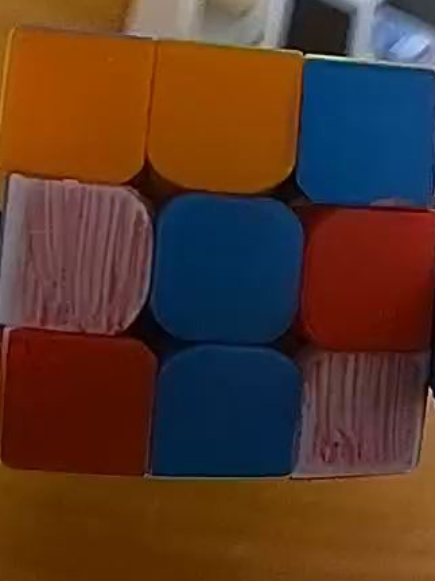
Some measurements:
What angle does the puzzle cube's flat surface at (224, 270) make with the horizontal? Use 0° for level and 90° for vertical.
31°
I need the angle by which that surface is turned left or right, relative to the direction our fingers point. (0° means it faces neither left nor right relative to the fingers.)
5° right
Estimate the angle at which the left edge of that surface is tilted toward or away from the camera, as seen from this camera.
7° toward
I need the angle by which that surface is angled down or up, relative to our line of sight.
6° down
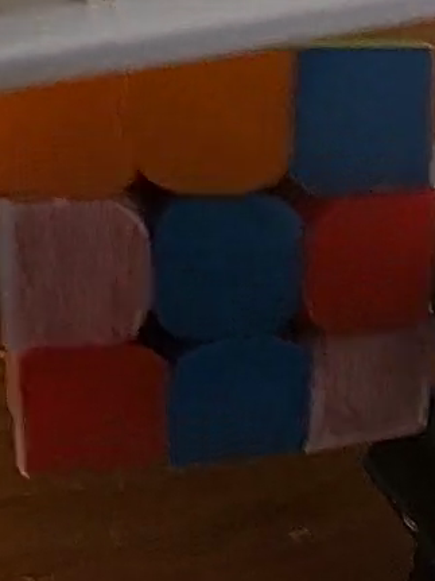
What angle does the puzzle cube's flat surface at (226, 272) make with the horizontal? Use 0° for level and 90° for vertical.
2°
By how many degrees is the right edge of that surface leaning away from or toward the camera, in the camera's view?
12° away
